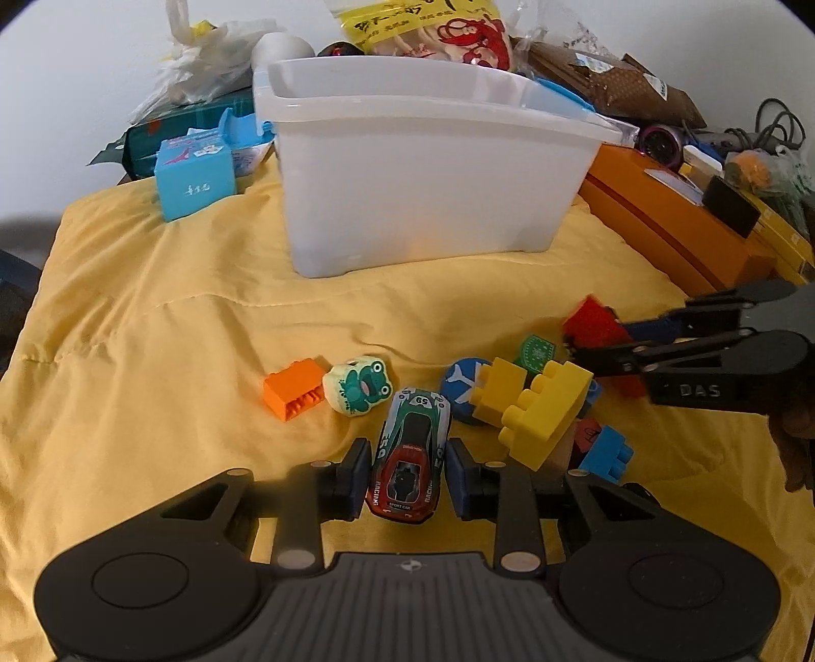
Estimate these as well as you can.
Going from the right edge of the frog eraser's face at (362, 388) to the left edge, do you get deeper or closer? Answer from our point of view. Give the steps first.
Normal (right, down, forward): x=0.59, y=0.00, z=-0.81
Result: closer
